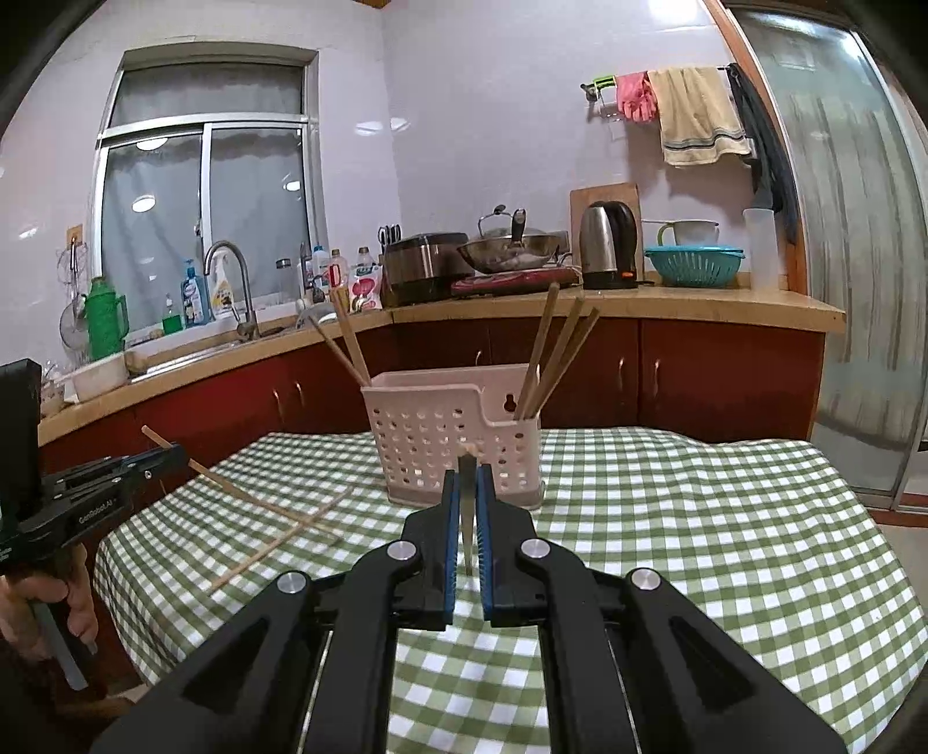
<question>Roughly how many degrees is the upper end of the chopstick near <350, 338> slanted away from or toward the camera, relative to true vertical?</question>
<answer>11 deg away from the camera.</answer>
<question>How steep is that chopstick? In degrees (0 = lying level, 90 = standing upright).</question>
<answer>76 deg.</answer>
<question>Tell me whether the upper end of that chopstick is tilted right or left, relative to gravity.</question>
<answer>Left.</answer>
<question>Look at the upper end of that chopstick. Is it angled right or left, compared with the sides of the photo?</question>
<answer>Left.</answer>
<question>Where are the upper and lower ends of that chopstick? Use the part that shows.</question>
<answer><333, 290> and <368, 386></answer>
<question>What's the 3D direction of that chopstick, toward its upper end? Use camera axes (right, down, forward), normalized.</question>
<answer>x=-0.34, y=-0.93, z=-0.12</answer>
